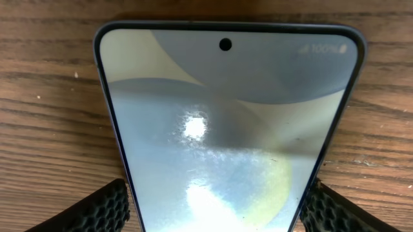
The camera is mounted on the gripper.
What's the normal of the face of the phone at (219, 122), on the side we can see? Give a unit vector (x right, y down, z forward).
(-0.06, 0.47, -0.88)
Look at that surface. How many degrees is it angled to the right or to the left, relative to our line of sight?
To the left by 1°
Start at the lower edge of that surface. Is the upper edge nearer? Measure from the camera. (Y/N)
Y
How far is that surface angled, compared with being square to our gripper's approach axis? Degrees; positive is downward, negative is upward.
2
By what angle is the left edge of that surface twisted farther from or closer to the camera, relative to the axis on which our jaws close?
Farther from the camera by 3°
